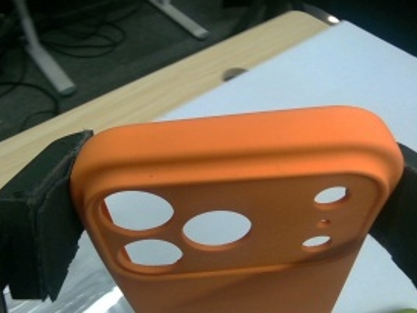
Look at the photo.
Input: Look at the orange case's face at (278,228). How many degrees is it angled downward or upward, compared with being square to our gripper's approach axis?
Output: 21° down.
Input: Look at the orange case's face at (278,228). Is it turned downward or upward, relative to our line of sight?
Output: Down.
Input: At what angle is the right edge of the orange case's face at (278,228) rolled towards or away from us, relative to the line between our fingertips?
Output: 0°.
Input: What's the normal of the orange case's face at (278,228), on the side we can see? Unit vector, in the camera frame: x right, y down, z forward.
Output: x=0.04, y=0.68, z=-0.73
